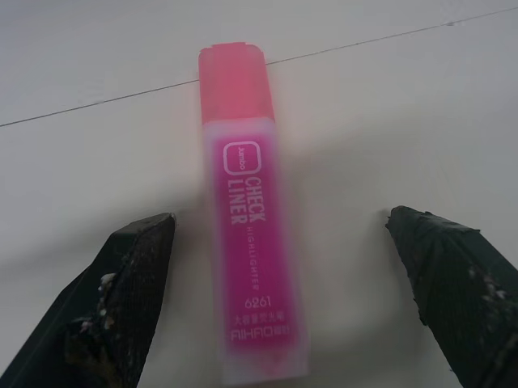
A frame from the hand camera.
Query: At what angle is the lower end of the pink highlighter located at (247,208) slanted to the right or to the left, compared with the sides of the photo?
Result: right by 6 deg
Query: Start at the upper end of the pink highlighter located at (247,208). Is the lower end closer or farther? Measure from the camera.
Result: closer
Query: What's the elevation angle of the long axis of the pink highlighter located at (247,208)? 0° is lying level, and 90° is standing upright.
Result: 1 deg
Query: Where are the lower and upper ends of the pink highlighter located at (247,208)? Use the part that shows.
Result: (265,380) and (231,43)
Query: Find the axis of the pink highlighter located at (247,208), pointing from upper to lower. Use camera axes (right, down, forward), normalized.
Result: (0.11, 0.92, -0.38)
